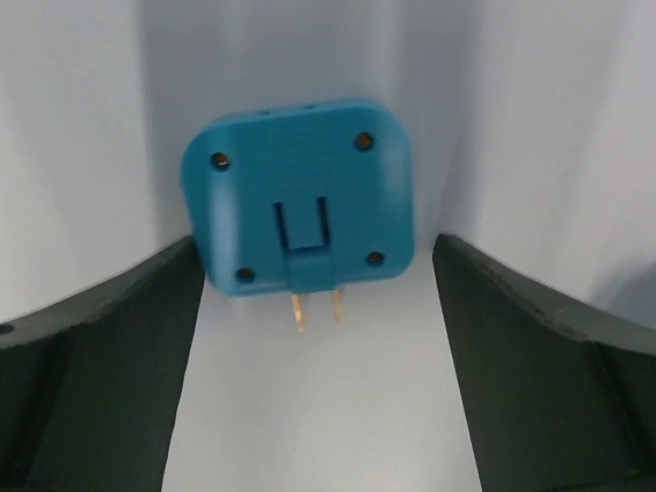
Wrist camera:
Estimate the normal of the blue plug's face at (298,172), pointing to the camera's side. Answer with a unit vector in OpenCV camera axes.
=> (0.01, 0.36, -0.93)
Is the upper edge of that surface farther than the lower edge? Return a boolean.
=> false
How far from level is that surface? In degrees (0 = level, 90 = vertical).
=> 1°
